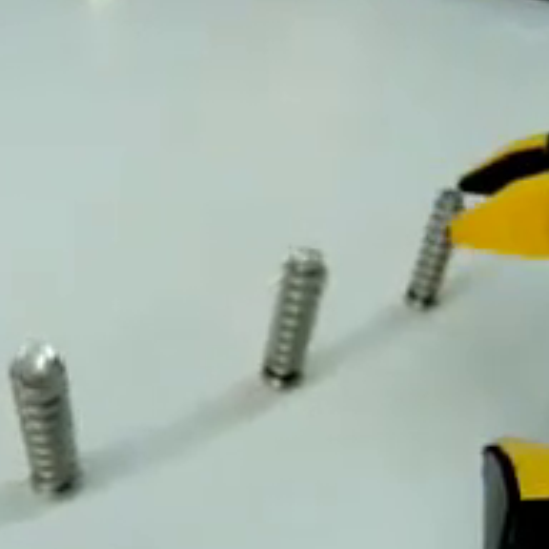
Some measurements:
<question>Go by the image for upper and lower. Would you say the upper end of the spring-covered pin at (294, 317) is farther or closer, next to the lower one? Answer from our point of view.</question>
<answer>Closer</answer>
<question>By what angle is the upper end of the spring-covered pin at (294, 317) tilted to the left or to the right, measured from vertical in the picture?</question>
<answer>14 degrees to the right</answer>
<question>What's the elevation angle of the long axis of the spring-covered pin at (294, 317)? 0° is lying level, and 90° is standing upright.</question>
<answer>89 degrees</answer>
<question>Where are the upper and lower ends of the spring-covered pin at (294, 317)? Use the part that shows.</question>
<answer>(310, 248) and (277, 385)</answer>
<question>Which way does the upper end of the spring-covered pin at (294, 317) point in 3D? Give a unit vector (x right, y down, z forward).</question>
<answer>[0.15, -0.79, -0.59]</answer>
